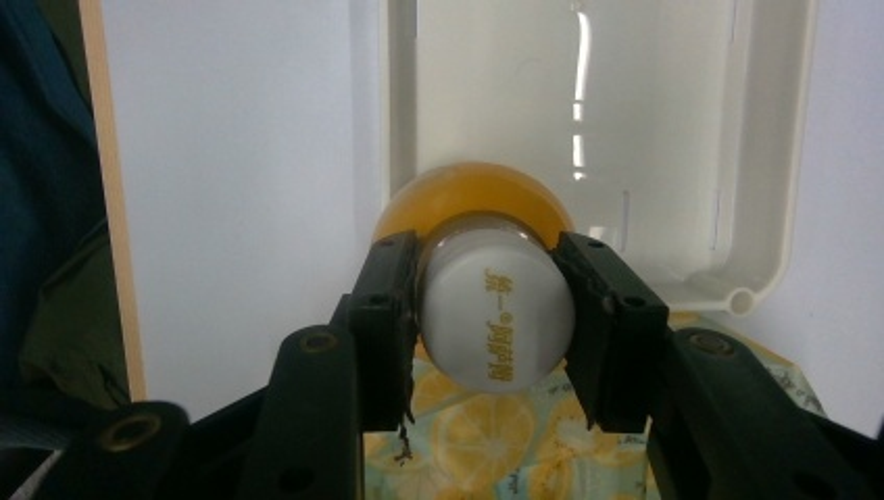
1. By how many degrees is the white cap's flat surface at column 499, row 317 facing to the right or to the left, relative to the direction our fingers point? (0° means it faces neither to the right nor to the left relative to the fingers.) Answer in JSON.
{"direction": "right", "degrees": 1}
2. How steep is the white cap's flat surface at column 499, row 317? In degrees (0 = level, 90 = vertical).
2 deg.
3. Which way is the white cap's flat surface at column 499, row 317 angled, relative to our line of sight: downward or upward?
Down.
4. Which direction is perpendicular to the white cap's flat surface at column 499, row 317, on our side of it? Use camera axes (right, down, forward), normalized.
(0.02, 0.18, -0.98)
